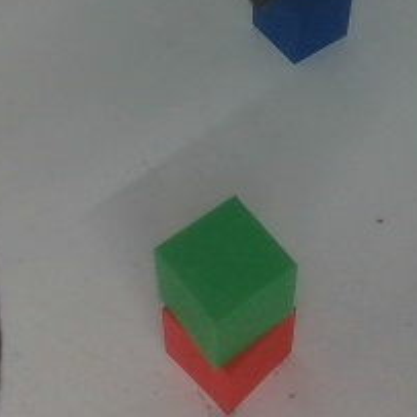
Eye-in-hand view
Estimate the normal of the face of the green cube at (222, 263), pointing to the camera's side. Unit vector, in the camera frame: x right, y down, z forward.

[-0.01, -0.43, -0.90]

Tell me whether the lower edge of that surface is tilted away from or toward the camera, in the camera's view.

Toward

